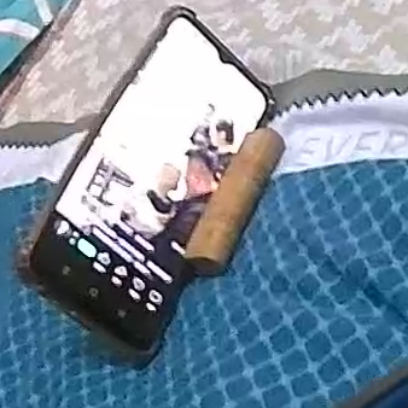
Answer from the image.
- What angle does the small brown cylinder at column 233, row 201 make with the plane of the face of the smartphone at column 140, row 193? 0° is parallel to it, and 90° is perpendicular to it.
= 2°
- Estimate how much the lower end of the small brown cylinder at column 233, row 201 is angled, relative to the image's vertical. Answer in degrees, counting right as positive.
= -29
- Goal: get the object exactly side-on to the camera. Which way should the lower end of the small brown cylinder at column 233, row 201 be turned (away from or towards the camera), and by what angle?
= turn it 29° away from the camera
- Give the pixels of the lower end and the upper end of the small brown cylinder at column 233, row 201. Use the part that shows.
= column 195, row 272 and column 273, row 130
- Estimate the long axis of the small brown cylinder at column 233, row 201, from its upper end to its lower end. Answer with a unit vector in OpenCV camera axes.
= [-0.46, 0.76, -0.46]
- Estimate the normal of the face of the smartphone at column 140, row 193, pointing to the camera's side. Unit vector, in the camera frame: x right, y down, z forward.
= [0.50, -0.24, -0.83]
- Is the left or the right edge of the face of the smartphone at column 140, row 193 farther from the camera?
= right
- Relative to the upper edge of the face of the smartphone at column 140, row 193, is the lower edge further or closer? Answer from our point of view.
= closer
